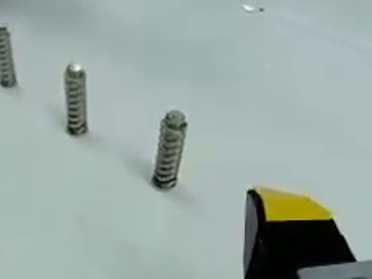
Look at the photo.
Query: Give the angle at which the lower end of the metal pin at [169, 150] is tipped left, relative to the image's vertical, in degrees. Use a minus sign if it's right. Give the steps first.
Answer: Ends: lower [163, 189]; upper [175, 111]
Result: 9
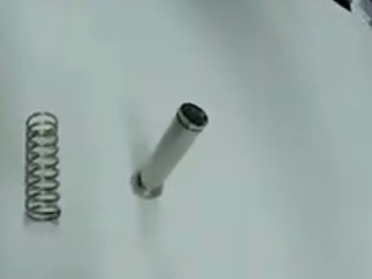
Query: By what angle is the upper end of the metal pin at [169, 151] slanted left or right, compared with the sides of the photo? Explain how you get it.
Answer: Ends: upper [199, 107]; lower [138, 195]
Result: Right by 34 degrees
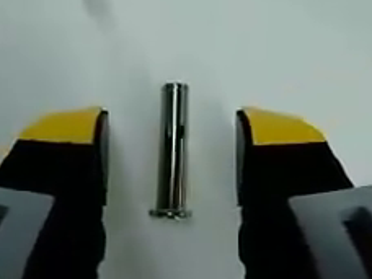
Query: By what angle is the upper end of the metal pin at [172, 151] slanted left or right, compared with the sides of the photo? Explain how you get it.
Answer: Ends: upper [174, 82]; lower [170, 219]
Result: Right by 1 degree
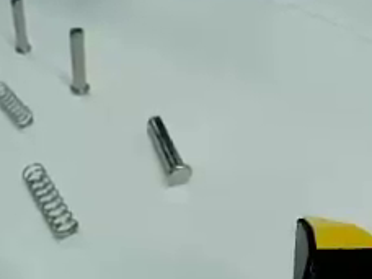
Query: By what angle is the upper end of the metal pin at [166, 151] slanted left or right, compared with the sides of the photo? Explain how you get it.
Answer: Ends: upper [151, 118]; lower [182, 184]
Result: Left by 26 degrees
